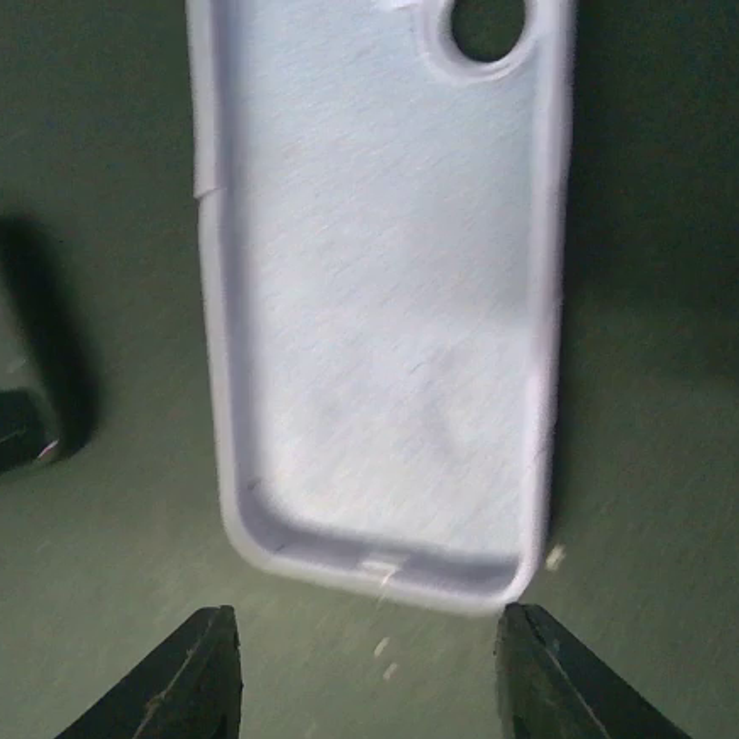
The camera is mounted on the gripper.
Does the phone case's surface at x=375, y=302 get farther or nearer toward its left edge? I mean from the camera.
Farther
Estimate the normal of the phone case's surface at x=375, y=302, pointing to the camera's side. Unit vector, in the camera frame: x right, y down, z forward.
(-0.39, 0.17, -0.90)
